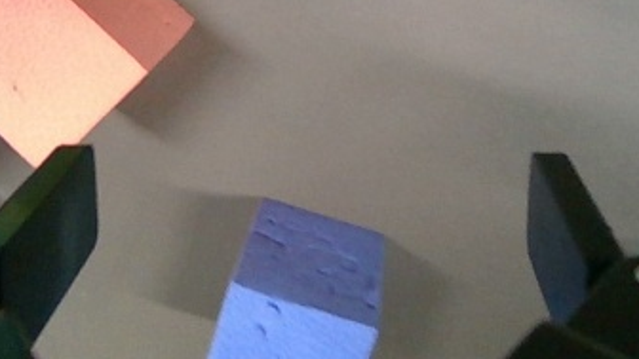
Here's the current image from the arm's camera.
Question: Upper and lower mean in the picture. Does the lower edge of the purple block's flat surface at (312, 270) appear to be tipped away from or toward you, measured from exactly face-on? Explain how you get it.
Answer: Normal (right, down, forward): [0.26, -0.82, -0.51]
Result: toward

